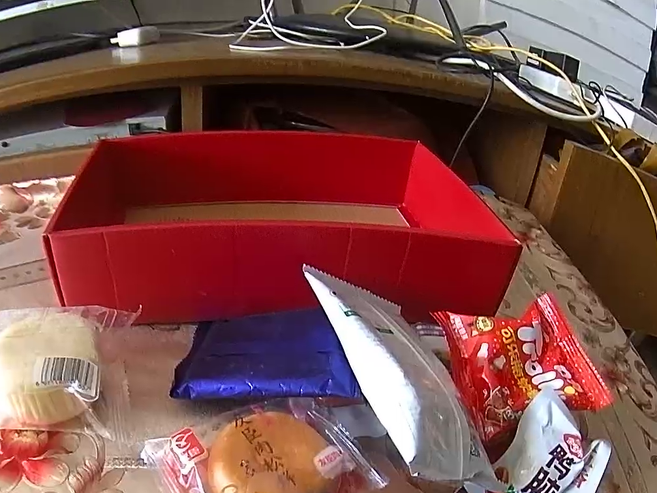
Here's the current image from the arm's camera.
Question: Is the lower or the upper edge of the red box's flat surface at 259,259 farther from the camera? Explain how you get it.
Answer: Normal (right, down, forward): (0.19, 0.50, -0.85)
Result: Lower.

